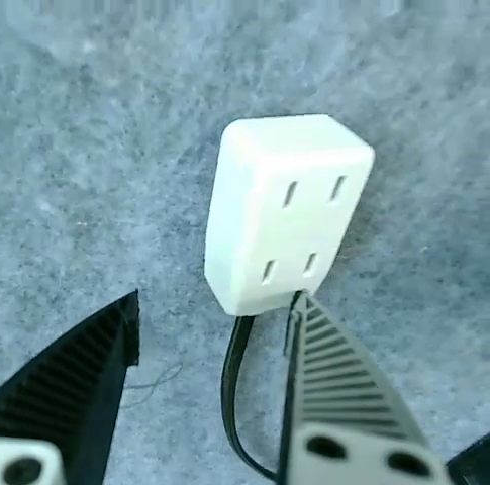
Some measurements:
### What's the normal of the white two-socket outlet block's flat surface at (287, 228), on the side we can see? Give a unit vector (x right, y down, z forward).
[0.37, 0.64, -0.68]

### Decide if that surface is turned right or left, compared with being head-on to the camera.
Right

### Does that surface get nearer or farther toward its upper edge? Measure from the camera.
Nearer

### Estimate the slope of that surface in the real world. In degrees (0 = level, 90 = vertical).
14°

